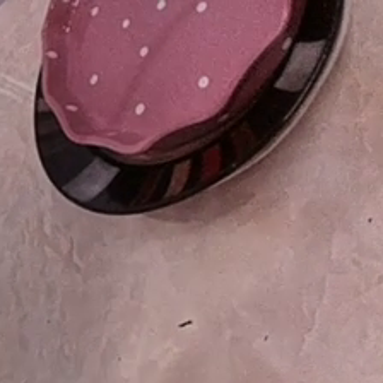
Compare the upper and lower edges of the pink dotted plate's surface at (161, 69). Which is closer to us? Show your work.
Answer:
Normal (right, down, forward): x=-0.63, y=-0.33, z=-0.71
Result: lower
